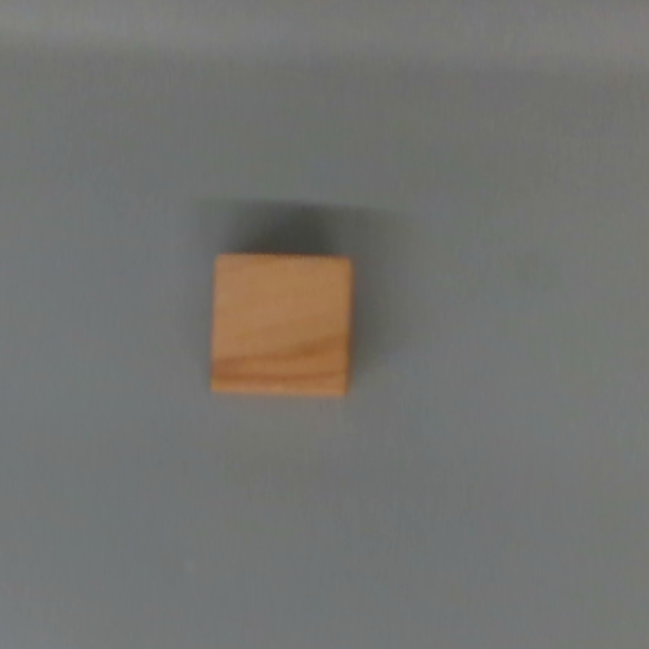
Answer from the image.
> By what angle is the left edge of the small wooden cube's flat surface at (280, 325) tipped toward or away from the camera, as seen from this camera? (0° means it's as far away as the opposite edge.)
toward by 3 degrees
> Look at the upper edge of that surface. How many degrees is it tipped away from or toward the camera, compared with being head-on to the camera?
away by 3 degrees
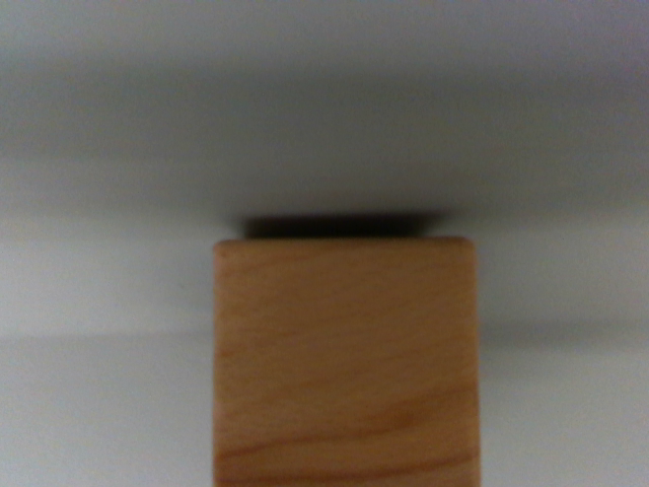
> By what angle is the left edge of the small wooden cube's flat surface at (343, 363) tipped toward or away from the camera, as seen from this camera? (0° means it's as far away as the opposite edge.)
toward by 3 degrees
